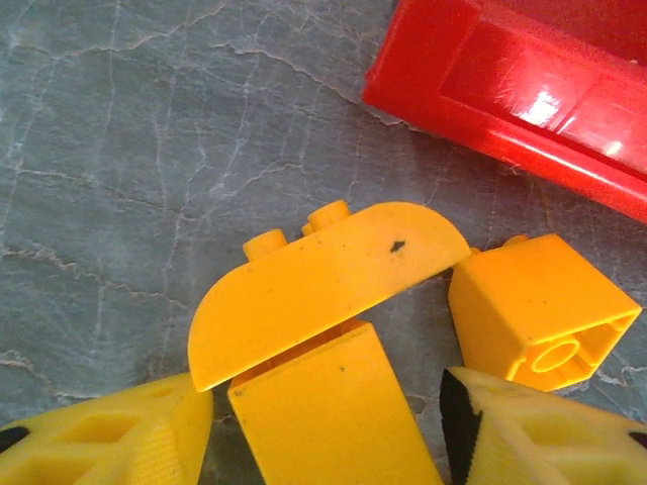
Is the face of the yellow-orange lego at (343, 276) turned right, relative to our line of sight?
yes
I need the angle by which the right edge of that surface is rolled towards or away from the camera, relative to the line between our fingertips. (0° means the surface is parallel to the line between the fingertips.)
away from the camera by 7 deg
